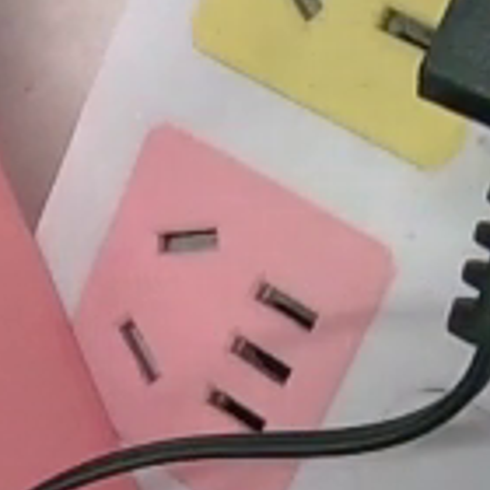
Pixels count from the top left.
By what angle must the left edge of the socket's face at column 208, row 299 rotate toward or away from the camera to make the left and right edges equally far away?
turn it toward the camera by 31 degrees
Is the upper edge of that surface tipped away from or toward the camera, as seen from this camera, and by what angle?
0 degrees
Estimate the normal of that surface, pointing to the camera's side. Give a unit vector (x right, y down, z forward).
(-0.49, -0.03, -0.87)
